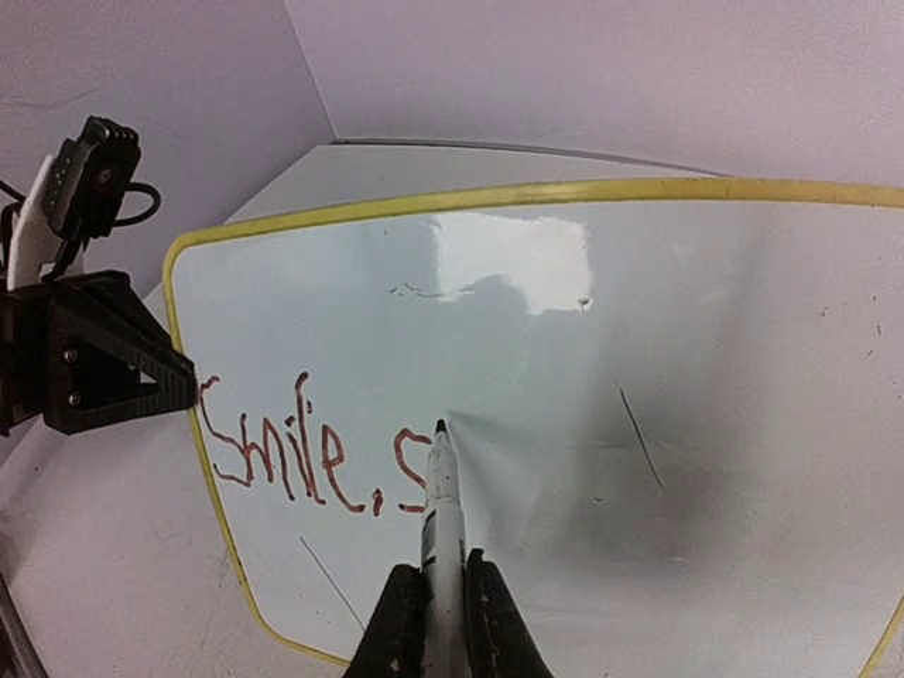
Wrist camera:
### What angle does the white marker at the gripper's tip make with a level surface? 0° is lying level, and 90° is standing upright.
32°

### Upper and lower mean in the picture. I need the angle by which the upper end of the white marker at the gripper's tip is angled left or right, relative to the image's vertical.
2° left

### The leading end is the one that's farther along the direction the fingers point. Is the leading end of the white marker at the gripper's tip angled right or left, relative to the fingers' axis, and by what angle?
1° left

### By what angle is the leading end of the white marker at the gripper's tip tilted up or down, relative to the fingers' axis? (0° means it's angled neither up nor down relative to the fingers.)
12° down

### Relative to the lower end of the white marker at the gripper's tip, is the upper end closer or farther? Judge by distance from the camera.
Farther

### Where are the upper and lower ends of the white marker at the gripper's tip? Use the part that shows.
(x=439, y=420) and (x=449, y=677)

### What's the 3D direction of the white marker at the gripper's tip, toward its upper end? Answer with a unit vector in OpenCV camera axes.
[-0.04, -0.24, 0.97]

